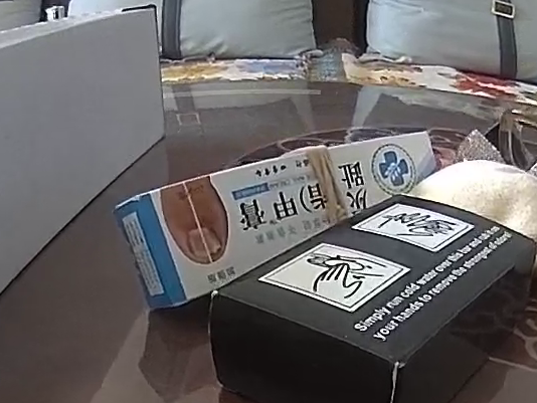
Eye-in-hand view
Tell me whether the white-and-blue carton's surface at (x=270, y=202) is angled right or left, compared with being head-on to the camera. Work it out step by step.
Normal (right, down, forward): x=0.50, y=-0.21, z=-0.84
Result: Right

